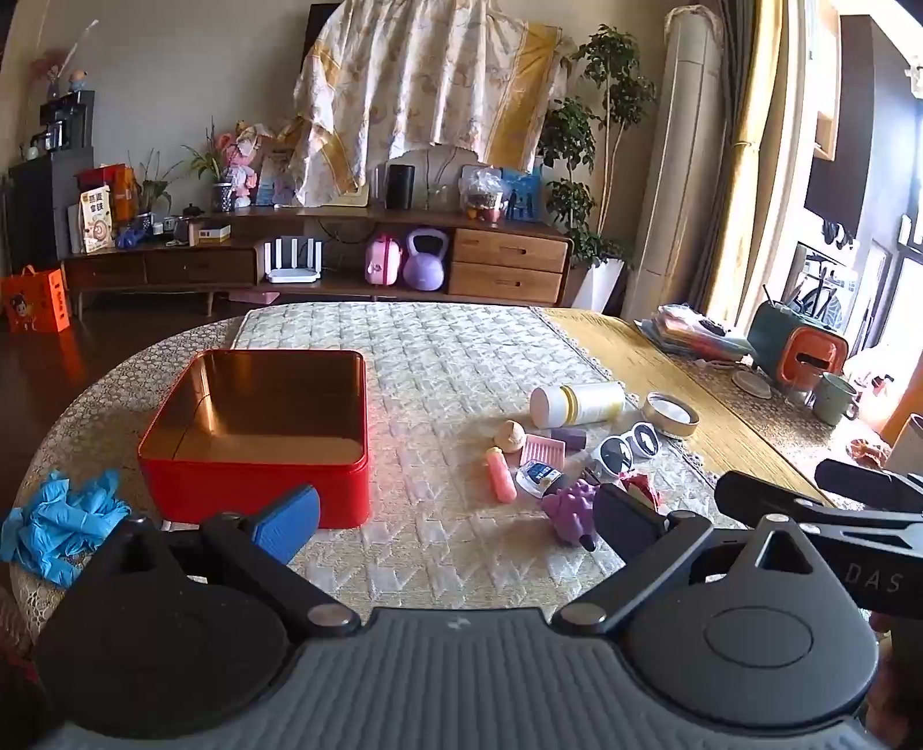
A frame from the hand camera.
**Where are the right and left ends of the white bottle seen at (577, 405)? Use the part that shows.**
(625, 399) and (529, 410)

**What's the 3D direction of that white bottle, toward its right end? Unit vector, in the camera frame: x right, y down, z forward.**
[0.95, -0.06, 0.32]

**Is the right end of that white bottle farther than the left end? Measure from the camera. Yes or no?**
Yes.

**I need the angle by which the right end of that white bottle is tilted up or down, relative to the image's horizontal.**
6 deg up.

